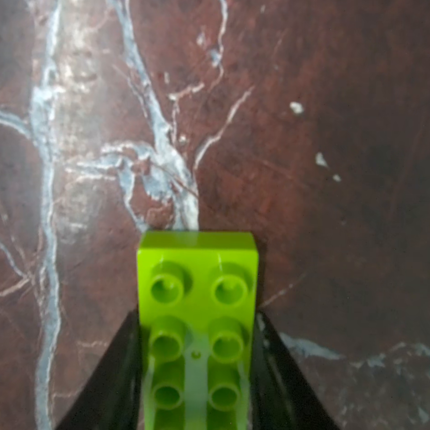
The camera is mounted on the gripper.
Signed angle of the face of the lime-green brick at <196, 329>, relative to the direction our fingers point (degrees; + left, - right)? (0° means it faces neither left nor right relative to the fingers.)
0
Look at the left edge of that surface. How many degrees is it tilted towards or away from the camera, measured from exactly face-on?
0°
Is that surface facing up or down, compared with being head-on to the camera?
Down
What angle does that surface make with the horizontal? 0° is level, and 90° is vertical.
5°
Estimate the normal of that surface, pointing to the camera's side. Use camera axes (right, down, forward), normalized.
x=0.06, y=0.37, z=-0.93
